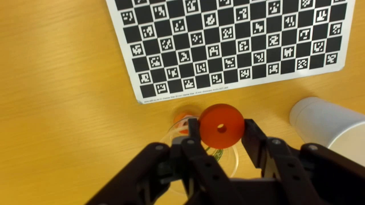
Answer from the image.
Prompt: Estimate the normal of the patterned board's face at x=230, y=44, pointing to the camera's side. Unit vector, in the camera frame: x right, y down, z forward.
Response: (0.03, 0.44, -0.90)

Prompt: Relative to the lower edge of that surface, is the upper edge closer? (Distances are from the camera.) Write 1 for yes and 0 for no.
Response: 1

